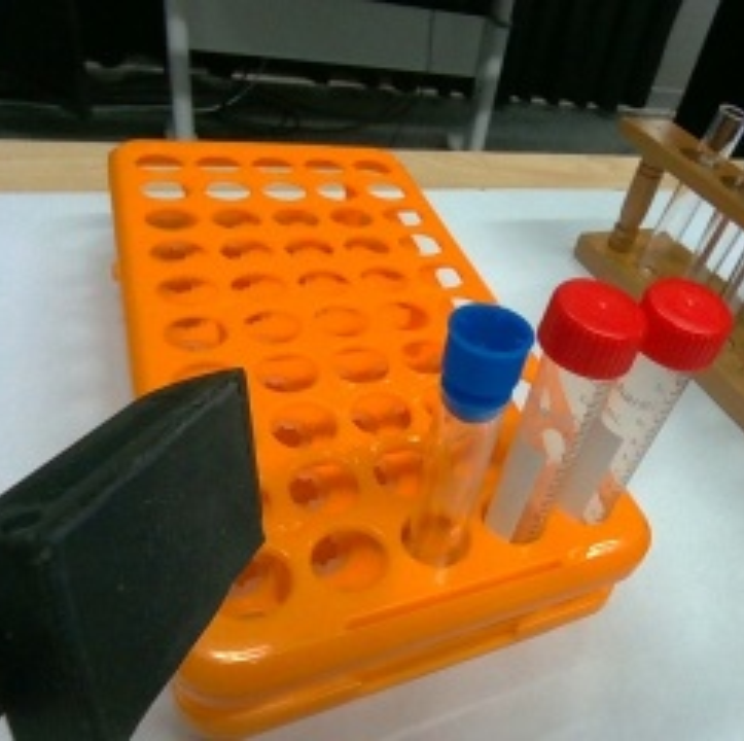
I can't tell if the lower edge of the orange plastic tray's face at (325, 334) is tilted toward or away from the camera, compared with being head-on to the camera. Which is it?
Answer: toward the camera
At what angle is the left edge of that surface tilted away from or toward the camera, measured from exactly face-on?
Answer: 6° toward the camera
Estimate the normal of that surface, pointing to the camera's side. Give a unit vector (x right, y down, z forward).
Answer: x=0.10, y=-0.74, z=-0.66
